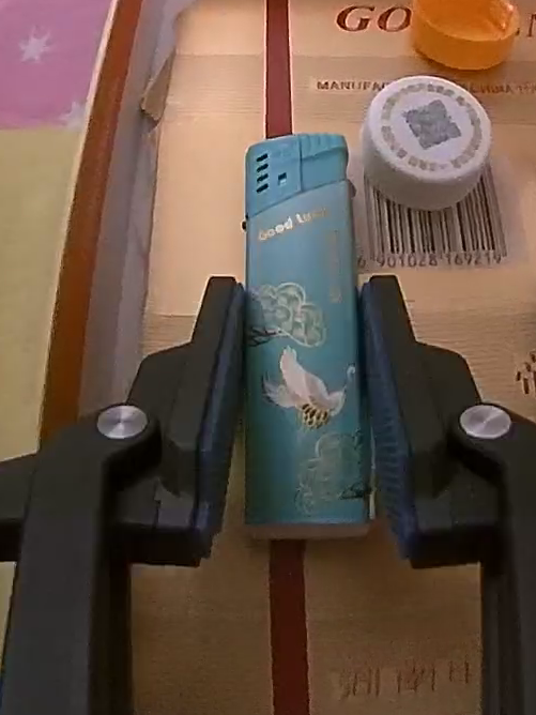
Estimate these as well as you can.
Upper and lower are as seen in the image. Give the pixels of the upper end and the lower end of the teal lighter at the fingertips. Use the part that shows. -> (293,134) and (308,536)
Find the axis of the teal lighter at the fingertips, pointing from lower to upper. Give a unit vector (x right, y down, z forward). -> x=-0.01, y=-0.96, z=0.28
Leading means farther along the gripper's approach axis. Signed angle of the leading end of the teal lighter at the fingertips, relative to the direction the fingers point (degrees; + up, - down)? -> 38
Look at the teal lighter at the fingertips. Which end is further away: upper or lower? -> upper
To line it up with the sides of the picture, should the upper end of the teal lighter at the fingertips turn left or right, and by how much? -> turn it right by 2 degrees
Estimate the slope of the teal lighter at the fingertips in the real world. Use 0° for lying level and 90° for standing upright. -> 2 degrees
